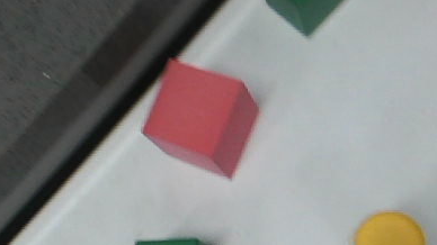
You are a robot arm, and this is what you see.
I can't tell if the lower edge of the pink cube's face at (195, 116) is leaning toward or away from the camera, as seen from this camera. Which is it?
toward
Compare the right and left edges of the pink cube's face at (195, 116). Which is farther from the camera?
left
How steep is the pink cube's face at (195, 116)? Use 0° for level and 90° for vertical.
0 deg
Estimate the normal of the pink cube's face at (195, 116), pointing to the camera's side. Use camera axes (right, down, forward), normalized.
[-0.28, -0.32, -0.90]
